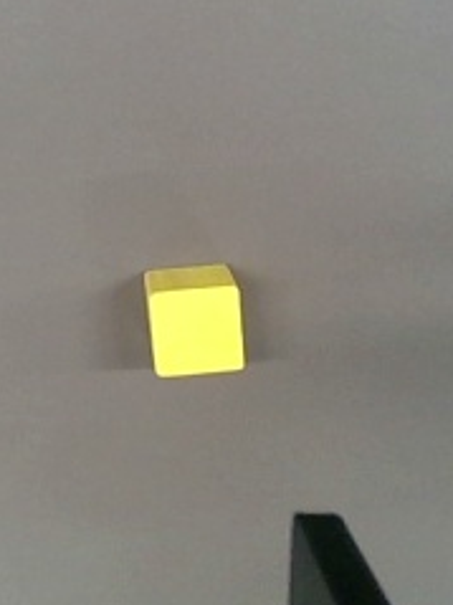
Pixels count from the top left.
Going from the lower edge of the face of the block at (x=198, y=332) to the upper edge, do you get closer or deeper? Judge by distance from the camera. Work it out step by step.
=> Normal (right, down, forward): [0.08, 0.27, -0.96]
Result: Closer
